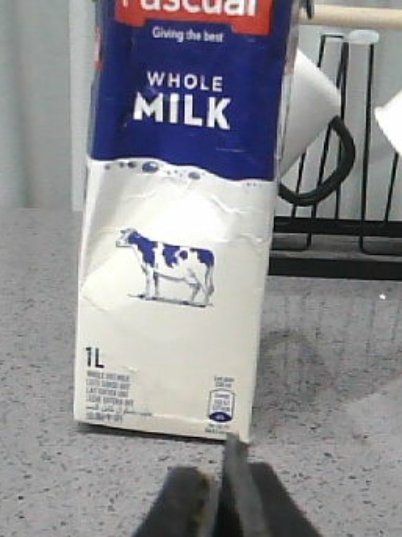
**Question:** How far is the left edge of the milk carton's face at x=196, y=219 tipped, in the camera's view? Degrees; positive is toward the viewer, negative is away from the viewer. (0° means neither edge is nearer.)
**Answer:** -10

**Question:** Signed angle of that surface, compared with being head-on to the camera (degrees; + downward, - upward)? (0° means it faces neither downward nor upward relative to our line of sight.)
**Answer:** 10

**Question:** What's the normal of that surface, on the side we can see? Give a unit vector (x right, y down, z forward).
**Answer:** [-0.17, 0.23, -0.96]

